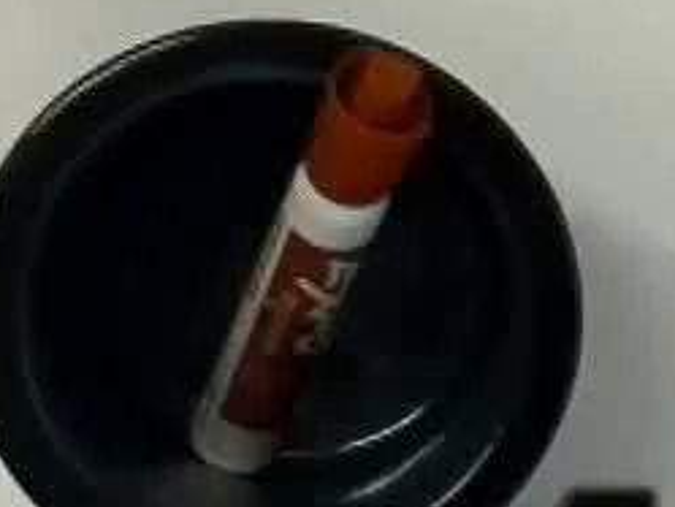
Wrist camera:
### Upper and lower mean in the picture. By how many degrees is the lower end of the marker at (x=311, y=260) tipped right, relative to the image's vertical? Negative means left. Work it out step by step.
Ends: lower (x=220, y=468); upper (x=401, y=55)
Result: -24

